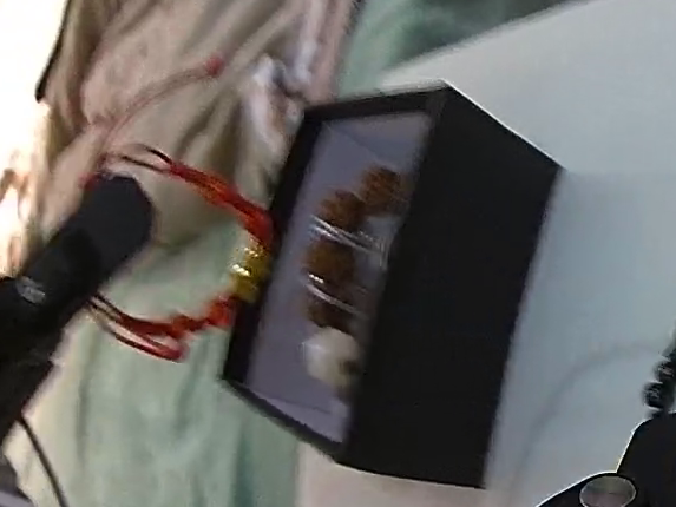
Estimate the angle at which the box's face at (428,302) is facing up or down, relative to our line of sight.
Down by 7°.

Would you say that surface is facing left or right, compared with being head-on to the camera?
Right.

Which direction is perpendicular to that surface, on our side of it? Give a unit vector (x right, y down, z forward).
x=0.49, y=0.06, z=-0.87

